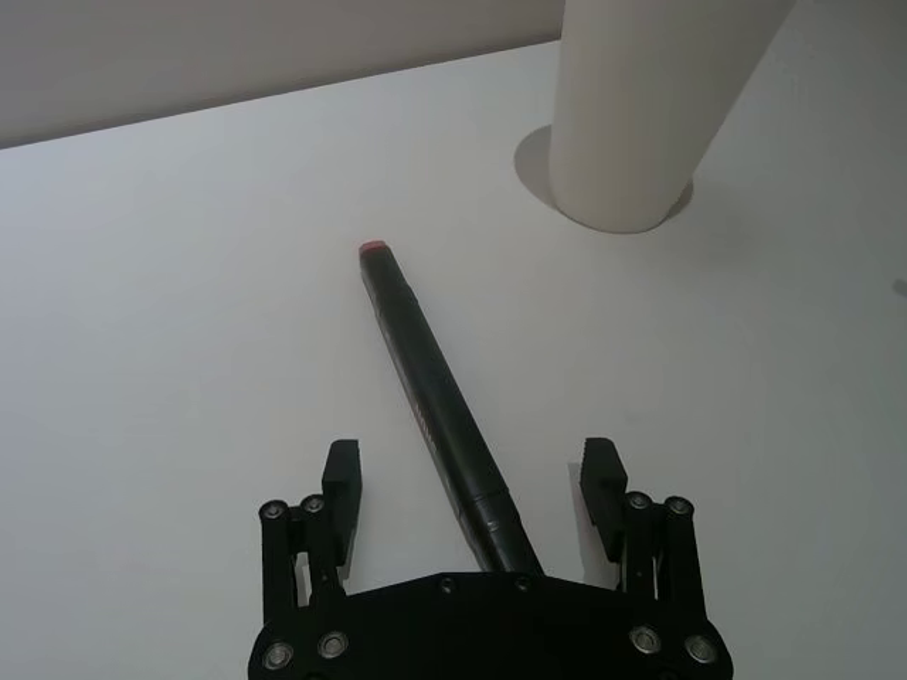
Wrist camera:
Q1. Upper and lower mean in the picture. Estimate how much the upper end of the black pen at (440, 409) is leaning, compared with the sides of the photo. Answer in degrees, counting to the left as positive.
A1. 24

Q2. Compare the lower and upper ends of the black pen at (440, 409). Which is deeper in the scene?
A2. The upper end.

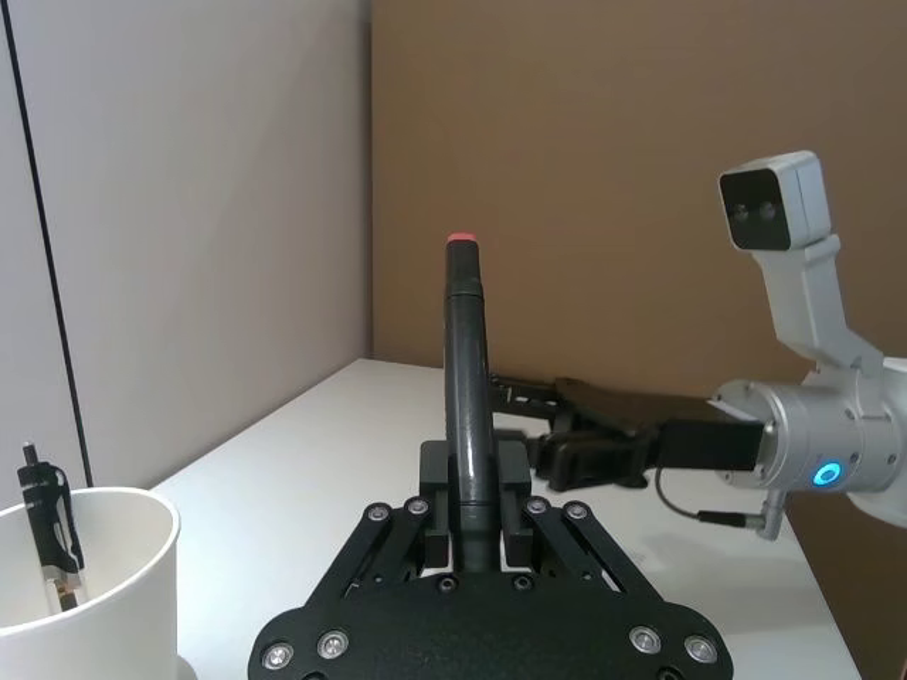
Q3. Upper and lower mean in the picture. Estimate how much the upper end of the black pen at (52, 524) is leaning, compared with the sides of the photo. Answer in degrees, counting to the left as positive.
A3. 15

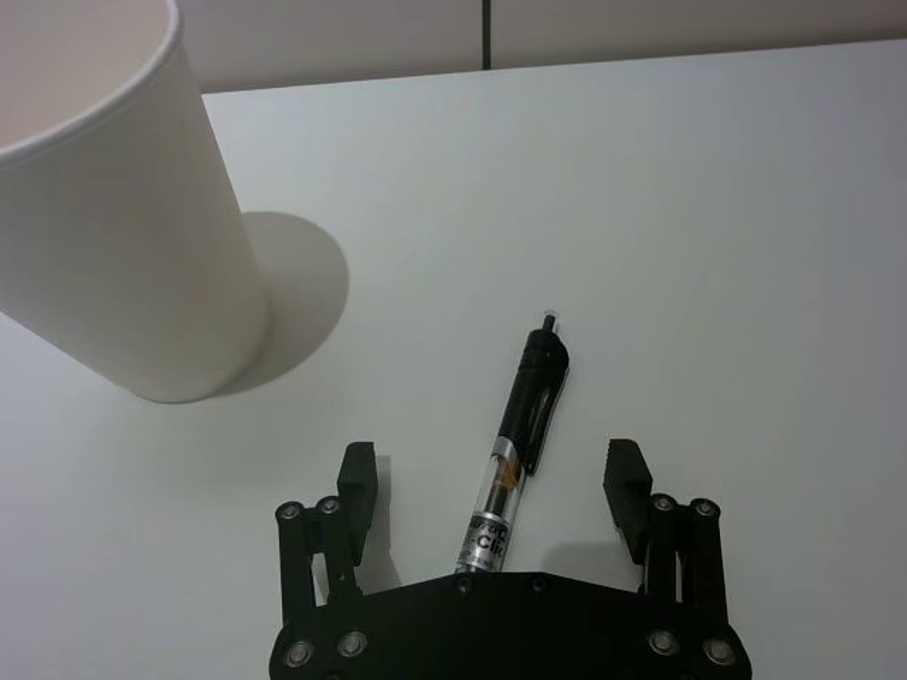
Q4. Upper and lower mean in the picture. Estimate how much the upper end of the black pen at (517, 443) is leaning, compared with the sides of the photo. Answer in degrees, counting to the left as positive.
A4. -17

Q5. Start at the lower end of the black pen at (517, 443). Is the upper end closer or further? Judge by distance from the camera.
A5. Further.

